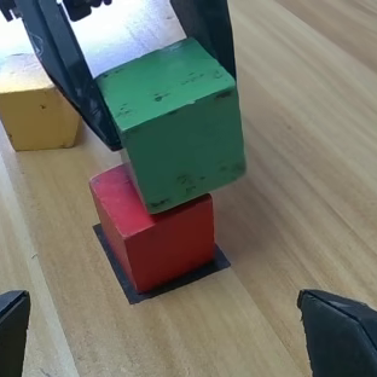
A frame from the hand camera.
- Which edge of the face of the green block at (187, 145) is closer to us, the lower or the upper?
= upper
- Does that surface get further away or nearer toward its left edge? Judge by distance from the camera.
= nearer
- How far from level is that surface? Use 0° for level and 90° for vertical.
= 81°
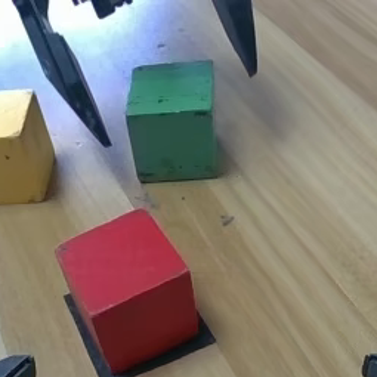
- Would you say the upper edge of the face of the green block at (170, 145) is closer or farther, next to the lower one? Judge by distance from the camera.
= closer
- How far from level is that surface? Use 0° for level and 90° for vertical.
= 89°
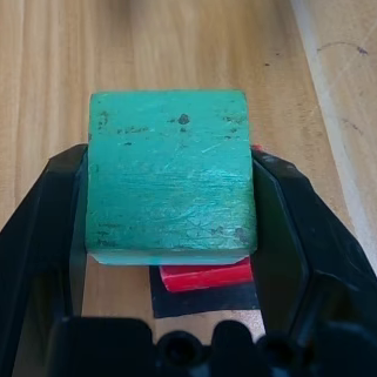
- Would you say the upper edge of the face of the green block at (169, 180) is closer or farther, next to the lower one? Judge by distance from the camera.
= farther
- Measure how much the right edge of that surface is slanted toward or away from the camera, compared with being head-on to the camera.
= 1° away
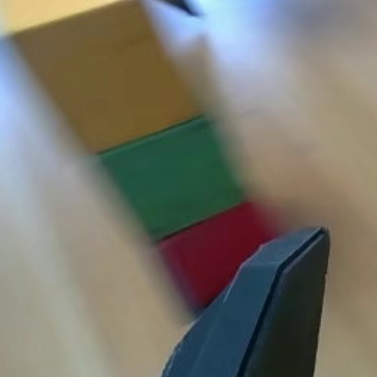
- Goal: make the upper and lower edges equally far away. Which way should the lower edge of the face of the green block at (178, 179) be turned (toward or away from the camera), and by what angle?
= turn it 37° toward the camera
